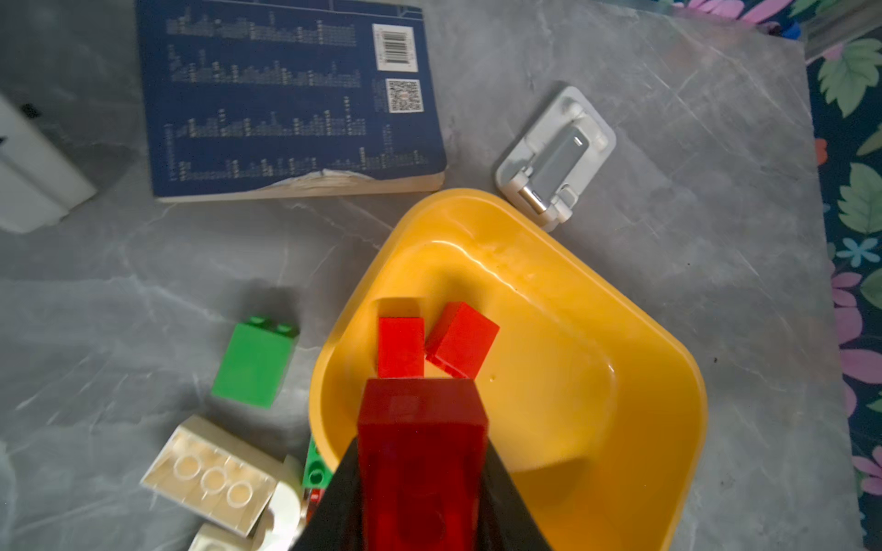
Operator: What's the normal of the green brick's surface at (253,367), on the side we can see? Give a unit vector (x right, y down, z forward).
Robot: (0.29, -0.06, -0.96)
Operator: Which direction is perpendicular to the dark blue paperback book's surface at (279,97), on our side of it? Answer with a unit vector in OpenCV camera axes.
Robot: (0.26, -0.11, -0.96)
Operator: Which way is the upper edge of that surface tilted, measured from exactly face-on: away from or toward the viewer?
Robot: away
